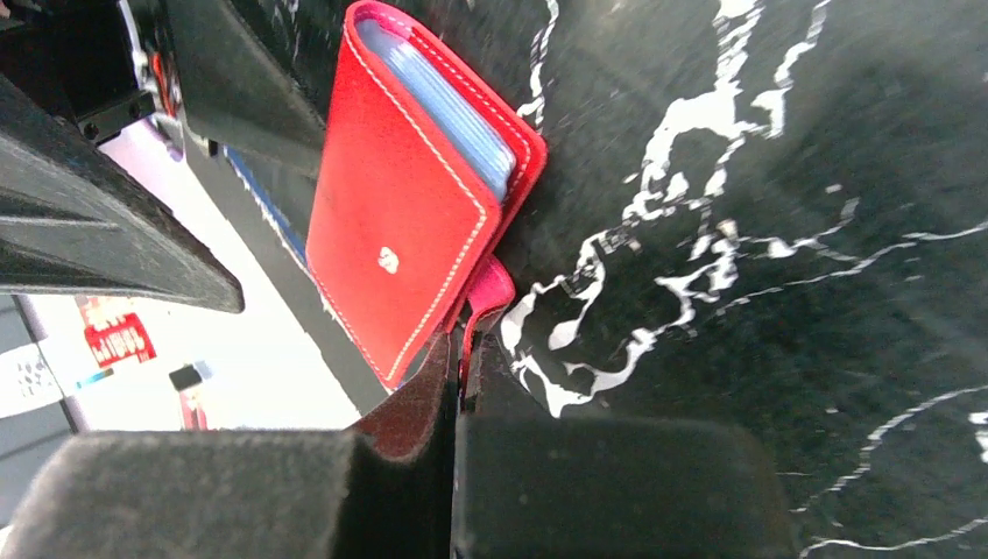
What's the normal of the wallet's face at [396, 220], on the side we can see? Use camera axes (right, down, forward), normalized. (-0.70, 0.33, -0.63)
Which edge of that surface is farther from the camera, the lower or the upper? lower
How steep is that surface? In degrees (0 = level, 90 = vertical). 1 degree
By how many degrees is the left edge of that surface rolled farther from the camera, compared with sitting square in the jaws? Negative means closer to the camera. 45
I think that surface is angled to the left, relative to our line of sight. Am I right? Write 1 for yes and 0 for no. 1
